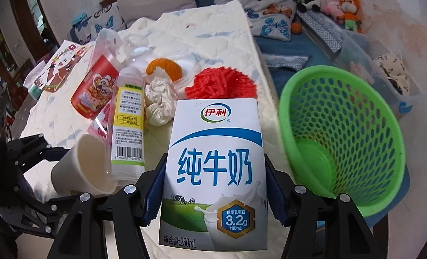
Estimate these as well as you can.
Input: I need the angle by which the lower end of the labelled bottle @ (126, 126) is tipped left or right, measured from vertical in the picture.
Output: Left by 2 degrees.
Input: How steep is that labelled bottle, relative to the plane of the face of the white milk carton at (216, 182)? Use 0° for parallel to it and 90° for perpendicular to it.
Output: 4 degrees.
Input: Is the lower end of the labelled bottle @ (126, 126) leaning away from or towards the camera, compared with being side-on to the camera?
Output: Towards.
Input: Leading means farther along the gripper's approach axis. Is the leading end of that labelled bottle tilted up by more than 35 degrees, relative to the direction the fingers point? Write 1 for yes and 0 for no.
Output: 1
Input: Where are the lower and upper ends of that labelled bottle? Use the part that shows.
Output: (127, 187) and (133, 65)
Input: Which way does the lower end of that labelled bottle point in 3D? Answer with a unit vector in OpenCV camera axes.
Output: [0.21, 0.89, -0.40]
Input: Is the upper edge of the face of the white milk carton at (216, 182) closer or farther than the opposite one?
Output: Farther.
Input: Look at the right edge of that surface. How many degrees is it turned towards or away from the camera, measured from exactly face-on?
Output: Towards by 4 degrees.
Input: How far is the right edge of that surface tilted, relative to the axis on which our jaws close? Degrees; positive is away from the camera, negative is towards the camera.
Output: -5
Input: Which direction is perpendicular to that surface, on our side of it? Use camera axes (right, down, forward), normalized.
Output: [-0.09, -0.46, -0.88]
